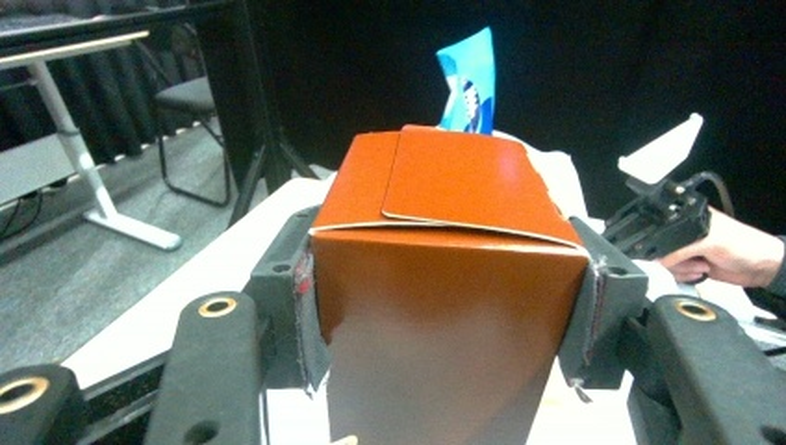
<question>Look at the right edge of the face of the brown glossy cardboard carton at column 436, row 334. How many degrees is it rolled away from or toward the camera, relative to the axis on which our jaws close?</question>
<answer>Toward by 3 deg</answer>
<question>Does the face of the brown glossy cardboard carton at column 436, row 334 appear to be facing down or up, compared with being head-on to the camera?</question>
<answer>Down</answer>
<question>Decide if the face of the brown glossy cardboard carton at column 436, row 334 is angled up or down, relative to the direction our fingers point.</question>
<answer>Down</answer>
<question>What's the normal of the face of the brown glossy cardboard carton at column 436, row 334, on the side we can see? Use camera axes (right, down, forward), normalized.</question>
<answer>x=-0.06, y=0.44, z=-0.90</answer>
